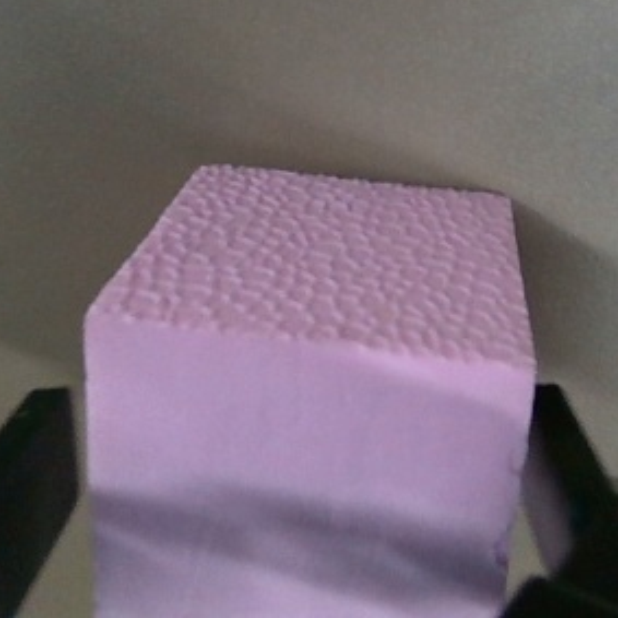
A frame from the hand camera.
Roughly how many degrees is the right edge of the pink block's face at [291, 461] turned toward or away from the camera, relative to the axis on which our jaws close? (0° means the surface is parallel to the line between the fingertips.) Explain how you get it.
Normal (right, down, forward): x=-0.10, y=0.48, z=-0.87
Line between the fingertips: x=1.00, y=-0.01, z=-0.05
Result: 4 degrees toward
